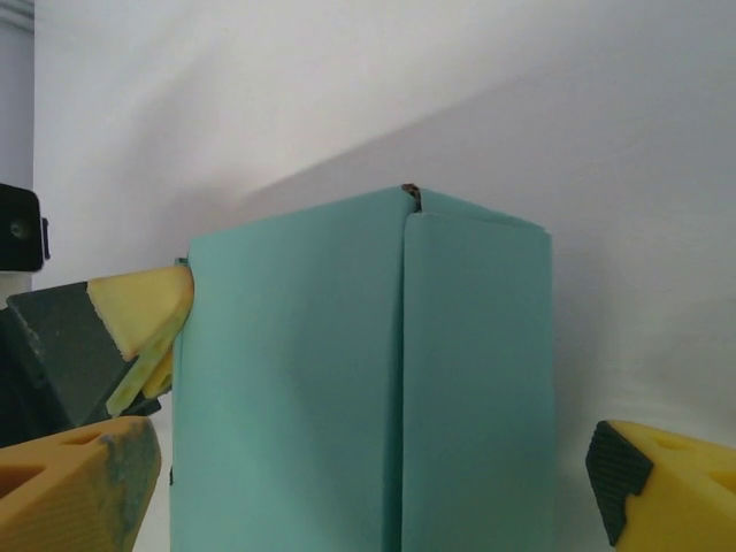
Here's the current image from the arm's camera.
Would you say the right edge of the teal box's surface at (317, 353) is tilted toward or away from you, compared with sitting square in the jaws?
Toward

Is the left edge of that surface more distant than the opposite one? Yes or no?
Yes

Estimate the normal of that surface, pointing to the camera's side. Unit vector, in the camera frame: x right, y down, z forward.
[-0.80, -0.07, -0.60]

